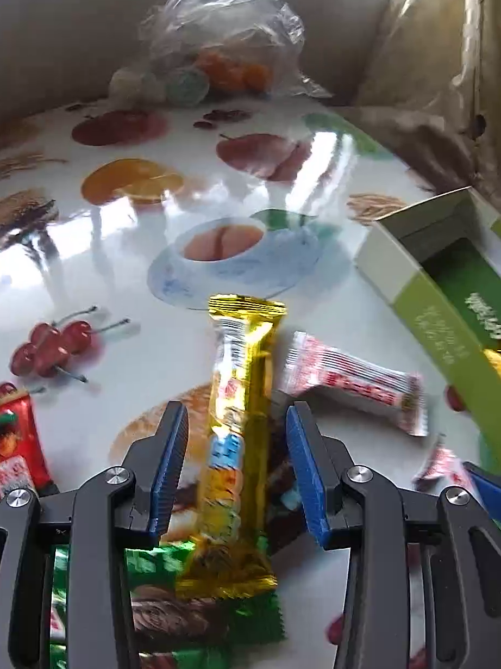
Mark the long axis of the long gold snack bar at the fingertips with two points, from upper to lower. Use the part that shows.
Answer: x=249, y=296 and x=218, y=601
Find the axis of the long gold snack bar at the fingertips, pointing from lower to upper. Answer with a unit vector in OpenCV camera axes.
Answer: x=0.07, y=-0.87, z=0.48
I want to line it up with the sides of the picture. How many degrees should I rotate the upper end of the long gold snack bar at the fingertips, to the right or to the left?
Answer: turn it 6 deg to the left
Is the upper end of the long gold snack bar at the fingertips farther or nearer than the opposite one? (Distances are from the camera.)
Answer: farther
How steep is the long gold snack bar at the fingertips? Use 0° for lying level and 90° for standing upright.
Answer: 1 deg
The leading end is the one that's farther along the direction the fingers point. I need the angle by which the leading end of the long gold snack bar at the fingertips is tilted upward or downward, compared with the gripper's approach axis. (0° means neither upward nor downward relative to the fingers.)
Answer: 45 deg upward
